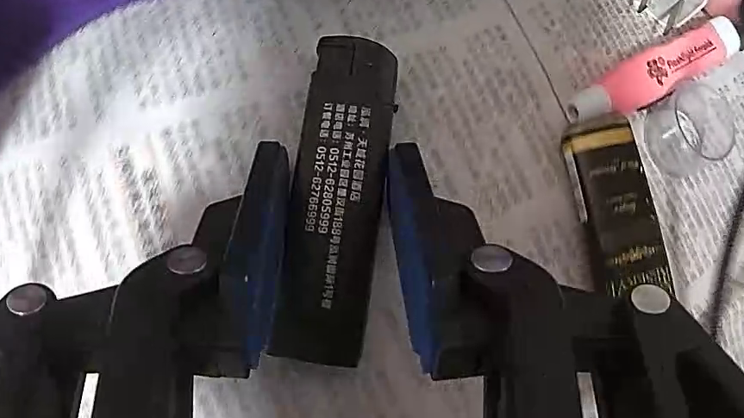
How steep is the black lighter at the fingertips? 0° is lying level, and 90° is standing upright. 2 degrees.
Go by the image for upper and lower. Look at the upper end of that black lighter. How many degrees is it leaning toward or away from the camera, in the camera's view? 12 degrees away.
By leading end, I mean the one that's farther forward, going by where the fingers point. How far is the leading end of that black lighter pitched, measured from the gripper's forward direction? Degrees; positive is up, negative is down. 44
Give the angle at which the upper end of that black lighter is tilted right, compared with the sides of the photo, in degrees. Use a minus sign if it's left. 8
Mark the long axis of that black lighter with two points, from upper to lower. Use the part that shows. column 359, row 37 and column 313, row 362
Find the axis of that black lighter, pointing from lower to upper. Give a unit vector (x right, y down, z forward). [0.11, -0.98, 0.19]
